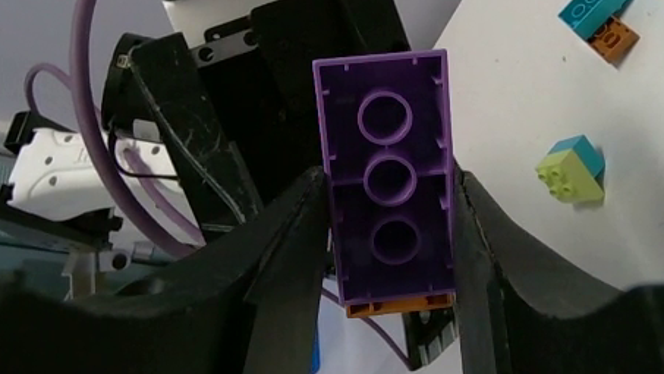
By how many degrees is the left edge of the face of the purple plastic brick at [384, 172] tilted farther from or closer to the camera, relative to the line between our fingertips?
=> 8 deg closer
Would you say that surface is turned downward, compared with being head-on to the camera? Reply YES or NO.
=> YES
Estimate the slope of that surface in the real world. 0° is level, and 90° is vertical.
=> 76 deg
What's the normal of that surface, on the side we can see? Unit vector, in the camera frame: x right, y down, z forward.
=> [-0.01, 0.28, -0.96]
